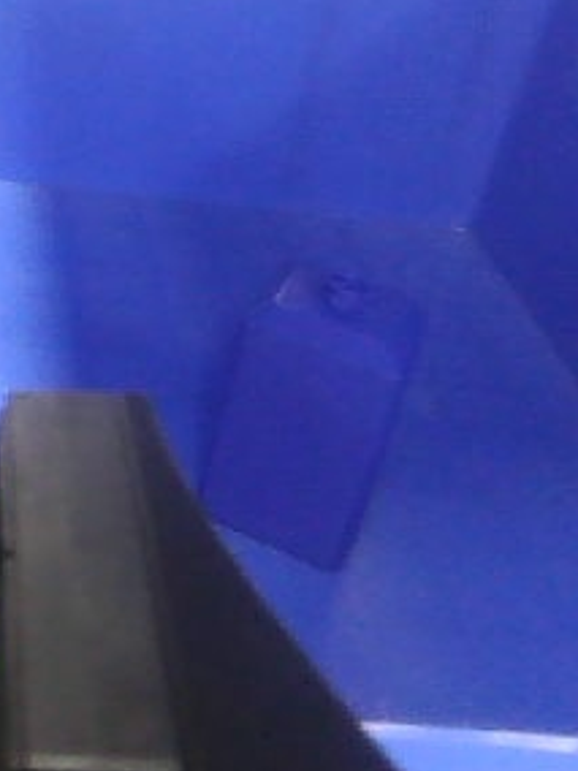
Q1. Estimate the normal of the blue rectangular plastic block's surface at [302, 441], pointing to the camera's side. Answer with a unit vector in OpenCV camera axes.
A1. x=-0.22, y=0.54, z=-0.81

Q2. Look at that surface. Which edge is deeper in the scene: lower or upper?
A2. Lower.

